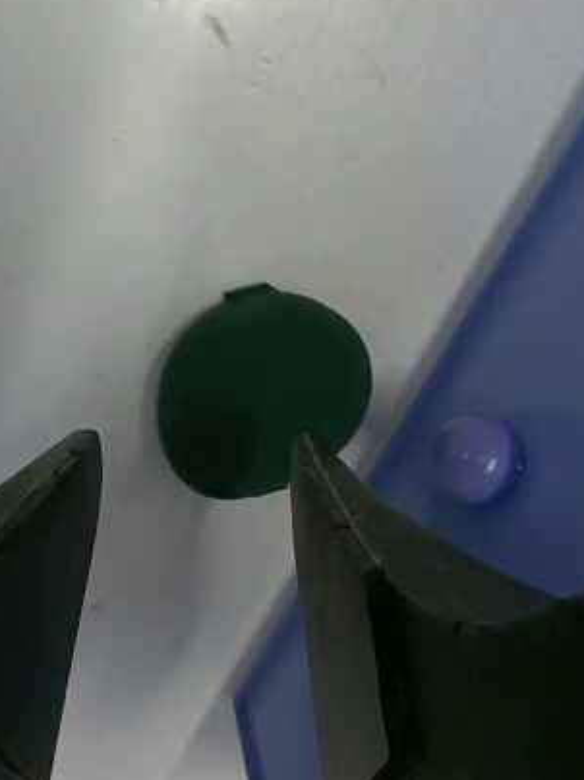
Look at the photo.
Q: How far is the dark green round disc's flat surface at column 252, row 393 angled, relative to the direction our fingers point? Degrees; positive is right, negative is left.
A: 13
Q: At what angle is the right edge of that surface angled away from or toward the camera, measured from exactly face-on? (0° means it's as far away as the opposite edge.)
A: 14° away from the camera.
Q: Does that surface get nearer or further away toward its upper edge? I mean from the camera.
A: Nearer.
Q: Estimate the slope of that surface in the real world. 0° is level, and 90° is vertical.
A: 4°.
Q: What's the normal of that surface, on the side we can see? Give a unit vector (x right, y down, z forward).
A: (0.27, 0.37, -0.89)
